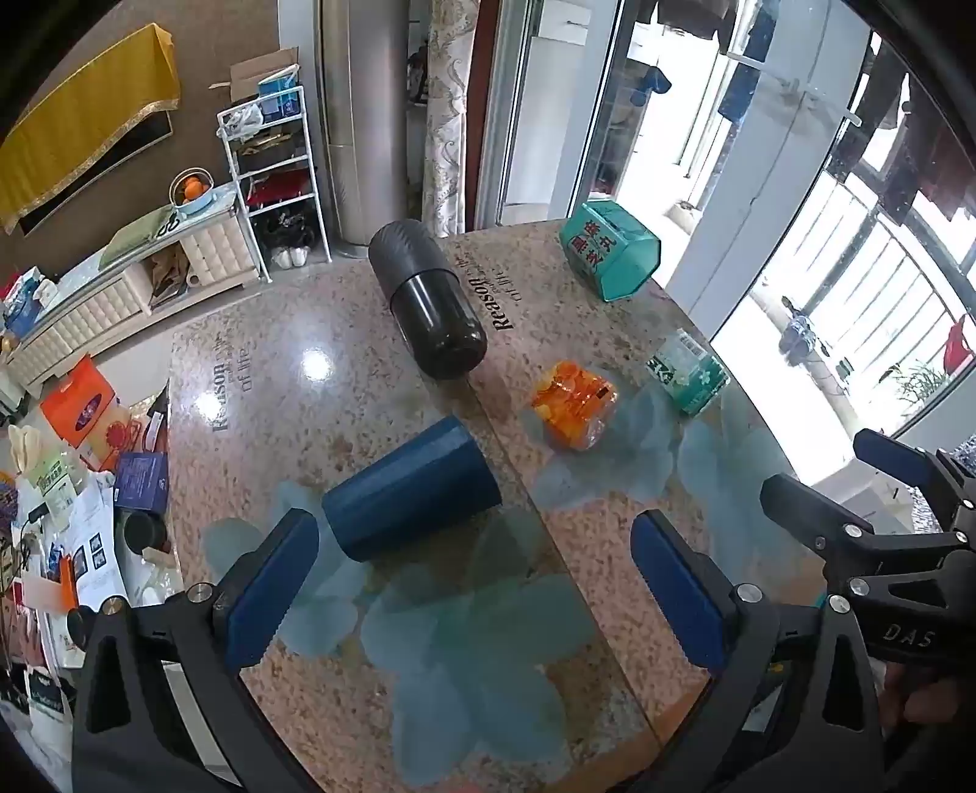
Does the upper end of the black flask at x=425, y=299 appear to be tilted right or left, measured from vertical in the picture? left
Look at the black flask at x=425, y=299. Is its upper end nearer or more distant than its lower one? more distant
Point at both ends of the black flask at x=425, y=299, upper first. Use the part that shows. x=388, y=222 and x=462, y=376
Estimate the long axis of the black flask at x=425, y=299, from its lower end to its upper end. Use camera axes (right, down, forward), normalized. [-0.42, -0.85, 0.31]
